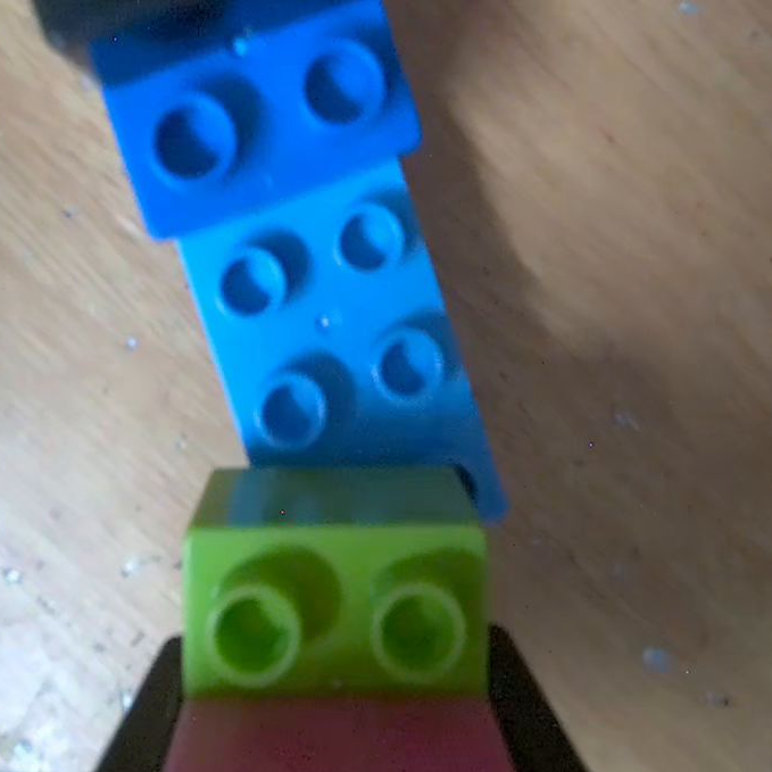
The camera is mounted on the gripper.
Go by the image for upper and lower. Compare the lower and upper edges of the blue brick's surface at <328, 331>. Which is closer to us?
upper

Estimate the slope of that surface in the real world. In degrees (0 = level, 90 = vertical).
3 degrees

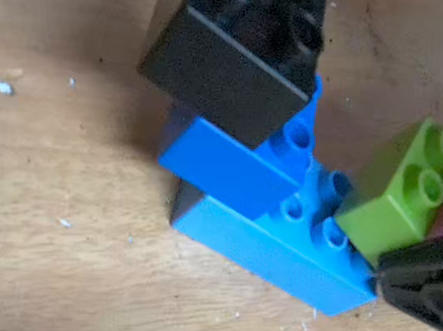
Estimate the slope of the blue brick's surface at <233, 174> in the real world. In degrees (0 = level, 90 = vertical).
87 degrees

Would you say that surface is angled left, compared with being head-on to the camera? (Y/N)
Y

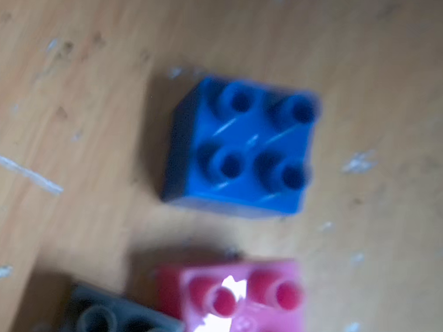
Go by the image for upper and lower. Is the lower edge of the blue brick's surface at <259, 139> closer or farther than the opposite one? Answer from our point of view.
closer

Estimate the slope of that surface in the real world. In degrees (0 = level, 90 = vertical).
3 degrees

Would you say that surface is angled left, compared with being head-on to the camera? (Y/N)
N

